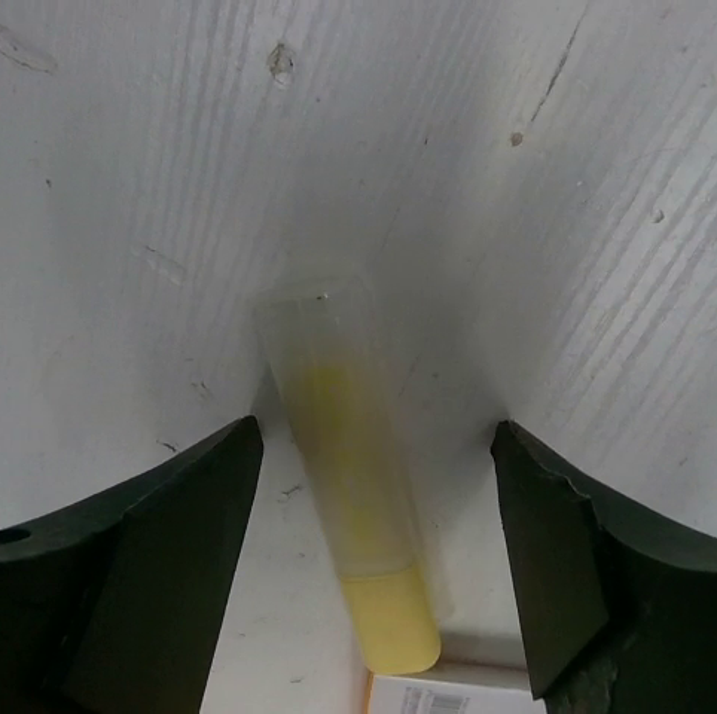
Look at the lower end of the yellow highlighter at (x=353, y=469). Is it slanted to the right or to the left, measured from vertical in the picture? to the right
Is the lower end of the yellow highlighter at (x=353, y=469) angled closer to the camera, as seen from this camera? nope
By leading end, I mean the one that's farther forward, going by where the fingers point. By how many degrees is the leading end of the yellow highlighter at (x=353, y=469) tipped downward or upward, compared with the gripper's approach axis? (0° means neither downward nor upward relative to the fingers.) 58° upward
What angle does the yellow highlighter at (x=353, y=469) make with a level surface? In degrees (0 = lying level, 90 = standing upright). 9°
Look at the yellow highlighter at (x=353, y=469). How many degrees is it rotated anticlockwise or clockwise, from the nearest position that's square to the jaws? 14° anticlockwise
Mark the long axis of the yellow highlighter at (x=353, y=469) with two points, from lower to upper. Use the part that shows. (x=406, y=675) and (x=306, y=281)
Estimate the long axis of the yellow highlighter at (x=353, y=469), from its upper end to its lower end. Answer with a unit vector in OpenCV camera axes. [0.22, 0.93, 0.29]
